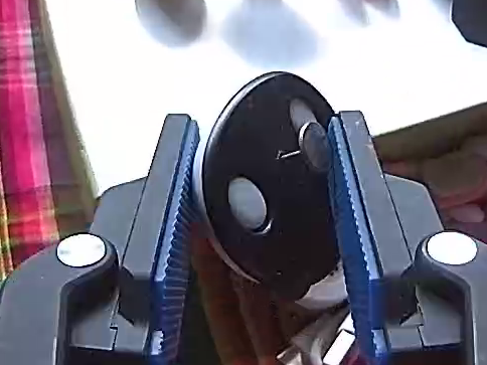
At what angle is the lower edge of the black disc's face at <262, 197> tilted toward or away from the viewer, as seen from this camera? 0°
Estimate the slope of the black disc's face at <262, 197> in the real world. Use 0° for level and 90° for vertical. 28°
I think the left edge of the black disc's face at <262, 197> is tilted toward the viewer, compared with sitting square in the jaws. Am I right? yes
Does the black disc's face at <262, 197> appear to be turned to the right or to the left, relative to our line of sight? right
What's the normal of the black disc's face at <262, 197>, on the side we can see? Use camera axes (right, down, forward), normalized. [0.45, -0.02, -0.89]
